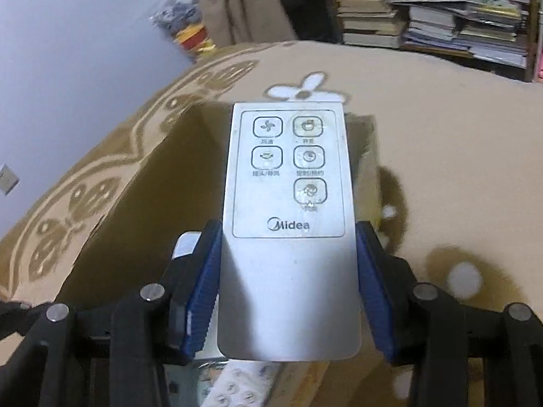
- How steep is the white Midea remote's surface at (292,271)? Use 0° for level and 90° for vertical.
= 22 degrees
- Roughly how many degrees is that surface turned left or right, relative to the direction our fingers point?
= left by 5 degrees
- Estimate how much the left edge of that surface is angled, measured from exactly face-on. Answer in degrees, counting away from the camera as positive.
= 3
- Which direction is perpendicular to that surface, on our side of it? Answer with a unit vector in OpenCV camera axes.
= [-0.10, -0.31, -0.94]
